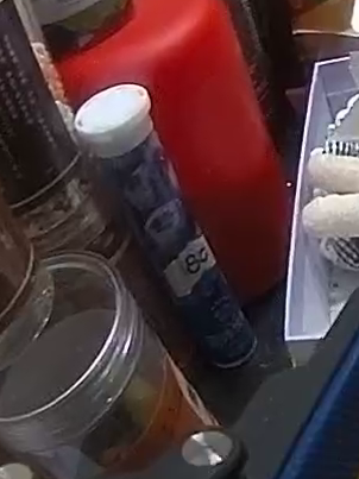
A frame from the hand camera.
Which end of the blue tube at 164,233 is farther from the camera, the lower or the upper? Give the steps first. Ends: upper 97,92; lower 243,368
Axis, lower to upper (right, down, forward): [-0.39, -0.72, -0.57]
Result: lower
